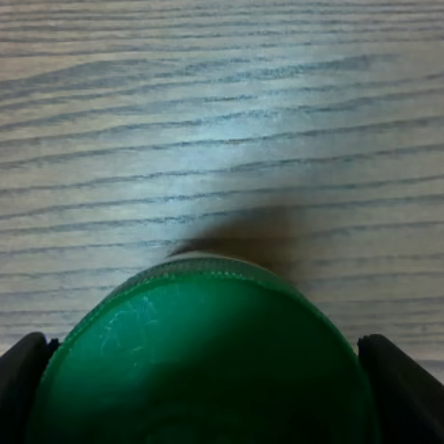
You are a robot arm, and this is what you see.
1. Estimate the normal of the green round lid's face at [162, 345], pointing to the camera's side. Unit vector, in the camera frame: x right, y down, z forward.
[-0.05, -0.17, -0.98]
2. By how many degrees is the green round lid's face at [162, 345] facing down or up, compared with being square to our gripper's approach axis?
up by 38 degrees
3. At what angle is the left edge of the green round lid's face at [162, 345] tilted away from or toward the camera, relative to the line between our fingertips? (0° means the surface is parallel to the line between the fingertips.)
away from the camera by 3 degrees
